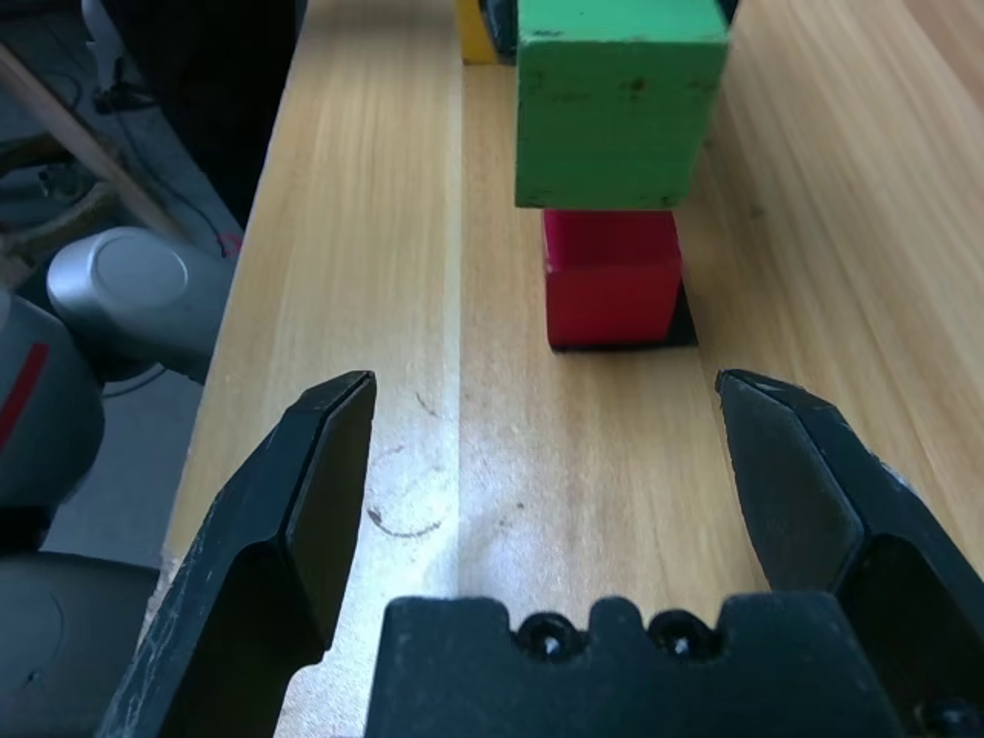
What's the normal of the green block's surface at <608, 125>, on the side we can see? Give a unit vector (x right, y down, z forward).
x=-0.04, y=0.84, z=-0.55
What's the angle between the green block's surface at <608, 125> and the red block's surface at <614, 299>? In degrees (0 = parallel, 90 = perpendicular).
3°
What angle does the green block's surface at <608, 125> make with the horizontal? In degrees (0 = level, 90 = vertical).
89°
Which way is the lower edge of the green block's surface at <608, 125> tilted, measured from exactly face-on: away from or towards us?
Away
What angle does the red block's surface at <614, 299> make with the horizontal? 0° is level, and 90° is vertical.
88°
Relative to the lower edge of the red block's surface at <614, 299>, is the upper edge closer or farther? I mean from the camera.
Closer
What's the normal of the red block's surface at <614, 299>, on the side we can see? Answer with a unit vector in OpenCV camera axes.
x=0.01, y=0.82, z=-0.57
